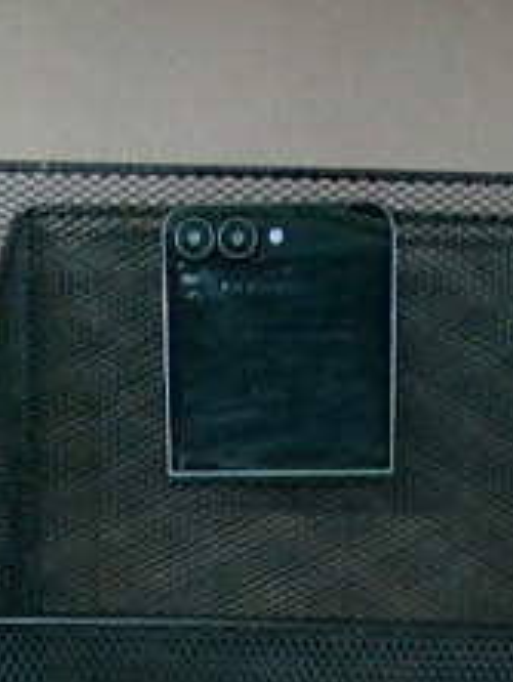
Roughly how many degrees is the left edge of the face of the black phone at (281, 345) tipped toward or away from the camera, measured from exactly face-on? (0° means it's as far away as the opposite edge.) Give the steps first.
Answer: Normal (right, down, forward): [0.03, 0.21, -0.98]
Result: toward the camera by 3°
